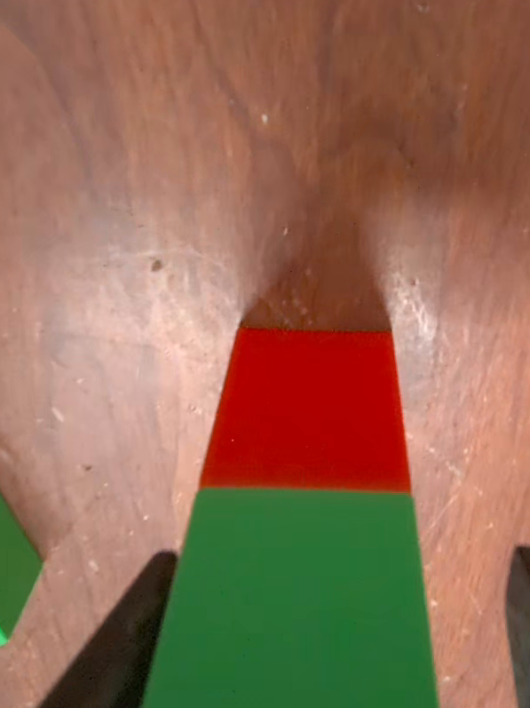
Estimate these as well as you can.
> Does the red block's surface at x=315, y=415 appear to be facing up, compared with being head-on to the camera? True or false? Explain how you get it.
Normal (right, down, forward): (-0.02, -0.83, -0.56)
Result: True
